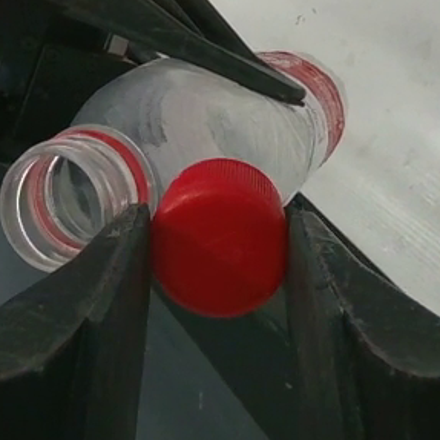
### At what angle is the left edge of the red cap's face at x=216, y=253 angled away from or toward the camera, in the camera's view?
Away by 2 degrees.

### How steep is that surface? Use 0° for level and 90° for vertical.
42 degrees.

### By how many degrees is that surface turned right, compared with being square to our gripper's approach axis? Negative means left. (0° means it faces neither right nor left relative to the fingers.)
-1

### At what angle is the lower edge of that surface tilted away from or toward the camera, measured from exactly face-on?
Away by 22 degrees.

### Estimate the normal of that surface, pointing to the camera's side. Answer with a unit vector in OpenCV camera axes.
[-0.03, 0.33, -0.94]

